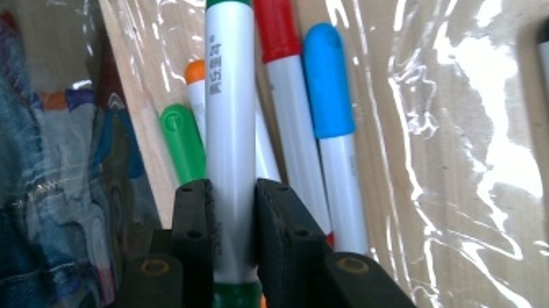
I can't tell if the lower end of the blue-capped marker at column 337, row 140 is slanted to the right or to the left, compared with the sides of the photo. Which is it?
right
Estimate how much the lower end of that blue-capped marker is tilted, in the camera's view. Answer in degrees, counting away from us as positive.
7
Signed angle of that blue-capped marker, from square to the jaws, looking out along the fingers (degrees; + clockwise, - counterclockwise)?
-13
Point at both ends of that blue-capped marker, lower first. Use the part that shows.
column 354, row 253 and column 318, row 24
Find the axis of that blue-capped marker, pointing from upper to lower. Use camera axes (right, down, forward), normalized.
x=0.18, y=0.98, z=0.11
